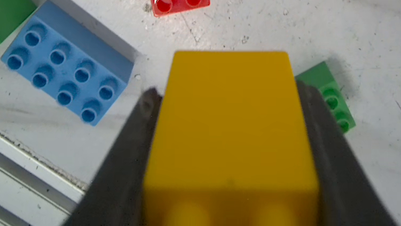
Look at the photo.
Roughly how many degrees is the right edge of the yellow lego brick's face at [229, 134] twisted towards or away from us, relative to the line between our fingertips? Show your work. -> Normal (right, down, forward): (-0.01, -0.69, -0.72)
Line between the fingertips: (1.00, 0.03, -0.07)
Result: away from us by 2°
